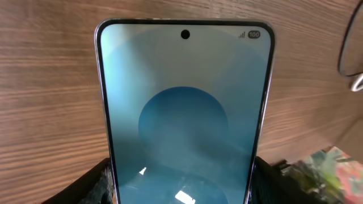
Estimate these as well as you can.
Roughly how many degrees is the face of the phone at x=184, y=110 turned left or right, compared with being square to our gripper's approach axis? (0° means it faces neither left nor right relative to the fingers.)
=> 0 degrees
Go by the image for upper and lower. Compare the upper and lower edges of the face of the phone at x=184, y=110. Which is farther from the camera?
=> lower
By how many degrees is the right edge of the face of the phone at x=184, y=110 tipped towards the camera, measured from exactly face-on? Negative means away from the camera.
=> -1
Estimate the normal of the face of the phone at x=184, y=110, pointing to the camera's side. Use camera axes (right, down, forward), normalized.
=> [0.00, 0.33, -0.94]
